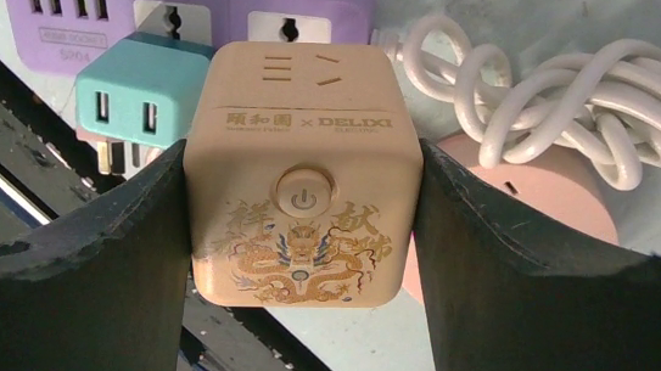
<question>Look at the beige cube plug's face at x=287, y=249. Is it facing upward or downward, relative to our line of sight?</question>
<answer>down</answer>
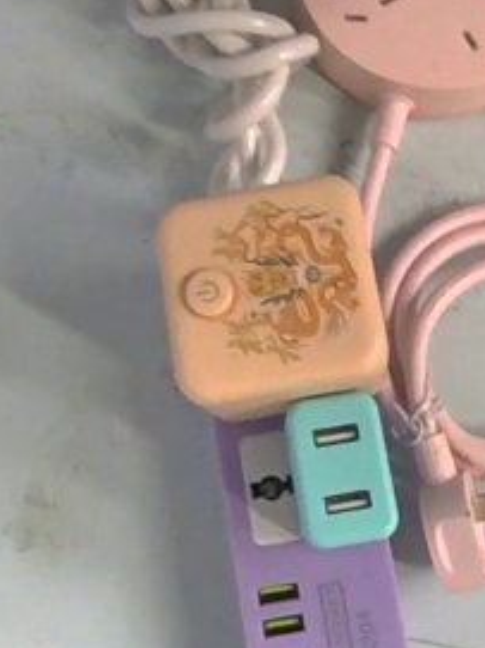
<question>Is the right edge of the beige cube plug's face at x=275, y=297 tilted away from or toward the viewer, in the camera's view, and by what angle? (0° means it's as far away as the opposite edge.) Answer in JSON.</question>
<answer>{"direction": "toward", "degrees": 4}</answer>
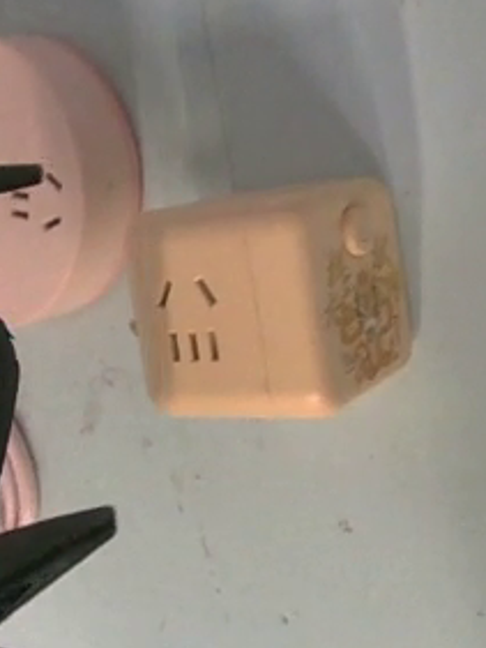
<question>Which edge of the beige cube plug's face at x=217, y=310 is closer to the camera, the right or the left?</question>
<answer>right</answer>
